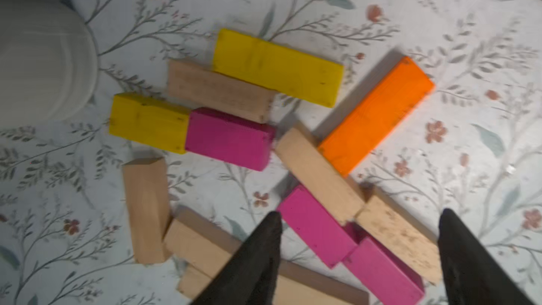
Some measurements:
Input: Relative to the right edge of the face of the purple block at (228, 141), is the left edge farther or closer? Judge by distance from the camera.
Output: farther
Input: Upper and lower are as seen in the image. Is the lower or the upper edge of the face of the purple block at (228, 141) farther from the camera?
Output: the lower edge
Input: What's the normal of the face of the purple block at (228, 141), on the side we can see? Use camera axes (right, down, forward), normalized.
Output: [-0.37, 0.33, -0.87]
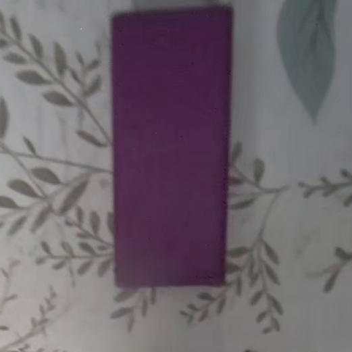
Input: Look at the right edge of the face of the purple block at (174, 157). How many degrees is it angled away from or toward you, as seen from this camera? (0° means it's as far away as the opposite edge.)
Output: away from me by 2°
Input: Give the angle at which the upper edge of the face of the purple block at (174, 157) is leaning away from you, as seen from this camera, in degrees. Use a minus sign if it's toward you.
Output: 14
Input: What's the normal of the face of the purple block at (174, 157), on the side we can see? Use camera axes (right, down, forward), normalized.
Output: [0.04, -0.21, -0.98]
